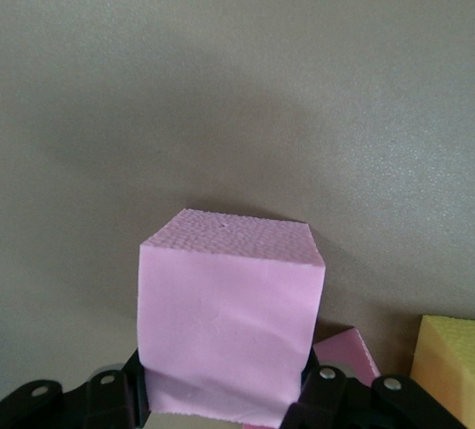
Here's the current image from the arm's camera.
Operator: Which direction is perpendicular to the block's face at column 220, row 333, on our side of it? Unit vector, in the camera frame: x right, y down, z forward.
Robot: [-0.09, 0.20, -0.98]
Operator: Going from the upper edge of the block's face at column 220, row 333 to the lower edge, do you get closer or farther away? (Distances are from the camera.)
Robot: Farther away.
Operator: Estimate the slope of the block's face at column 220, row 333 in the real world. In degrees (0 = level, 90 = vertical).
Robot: 2 deg.
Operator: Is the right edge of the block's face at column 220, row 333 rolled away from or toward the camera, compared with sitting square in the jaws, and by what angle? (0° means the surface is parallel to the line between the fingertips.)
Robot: 4 deg toward.
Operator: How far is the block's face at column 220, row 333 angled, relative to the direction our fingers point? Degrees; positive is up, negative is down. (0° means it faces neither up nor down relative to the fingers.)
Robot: -5
